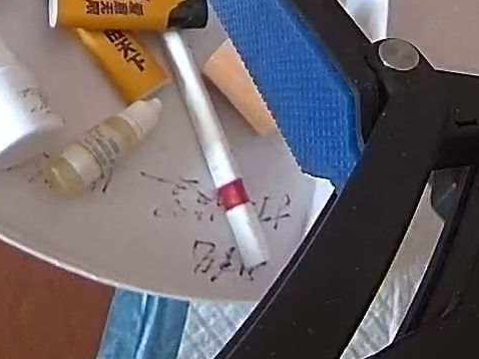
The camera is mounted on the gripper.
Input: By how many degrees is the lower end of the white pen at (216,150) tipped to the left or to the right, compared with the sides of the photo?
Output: 20 degrees to the right
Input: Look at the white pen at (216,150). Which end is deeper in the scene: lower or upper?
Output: the upper end
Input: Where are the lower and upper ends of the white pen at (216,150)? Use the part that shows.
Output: (257,268) and (170,30)
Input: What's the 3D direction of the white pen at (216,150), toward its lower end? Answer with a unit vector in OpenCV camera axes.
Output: (0.37, 0.92, -0.08)
